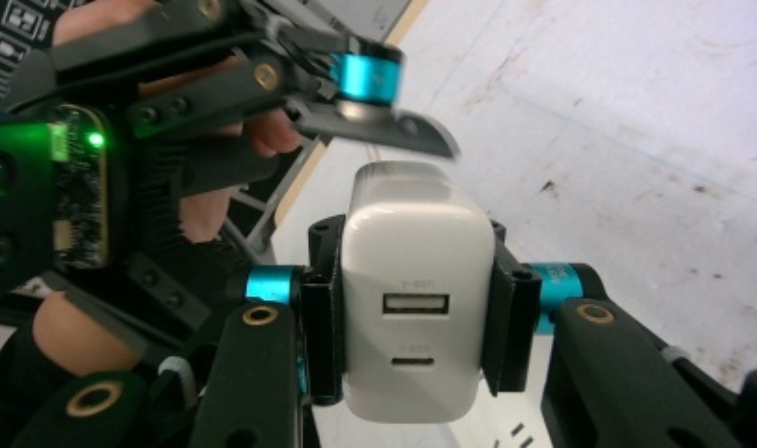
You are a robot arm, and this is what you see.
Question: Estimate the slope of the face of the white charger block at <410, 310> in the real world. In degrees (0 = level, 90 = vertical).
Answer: 66°

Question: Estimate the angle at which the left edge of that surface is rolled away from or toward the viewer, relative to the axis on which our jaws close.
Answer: 0°

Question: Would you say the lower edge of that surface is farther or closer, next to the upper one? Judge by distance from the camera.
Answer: Farther

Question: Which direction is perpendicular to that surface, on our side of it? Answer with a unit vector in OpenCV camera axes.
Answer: (0.05, 0.27, -0.96)

